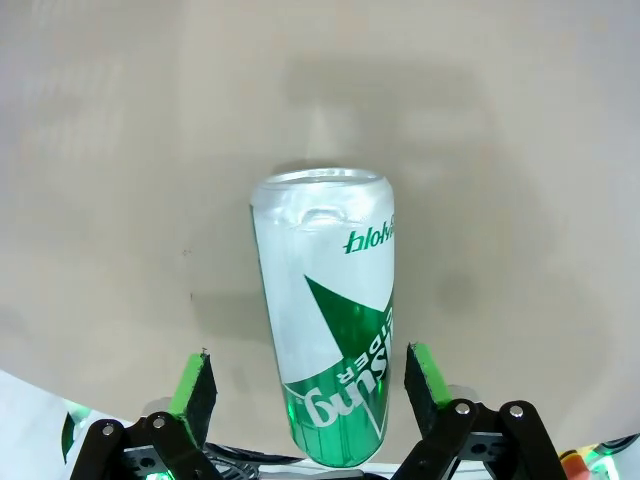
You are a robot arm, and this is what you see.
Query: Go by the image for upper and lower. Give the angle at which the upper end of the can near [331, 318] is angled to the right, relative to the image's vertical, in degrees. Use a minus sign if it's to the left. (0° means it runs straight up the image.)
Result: -5
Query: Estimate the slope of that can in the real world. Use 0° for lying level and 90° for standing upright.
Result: 5°
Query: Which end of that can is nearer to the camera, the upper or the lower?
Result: the upper end
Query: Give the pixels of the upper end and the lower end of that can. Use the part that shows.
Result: [317, 169] and [343, 467]
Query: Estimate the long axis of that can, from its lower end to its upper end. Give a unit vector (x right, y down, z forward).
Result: [-0.09, -0.90, -0.42]
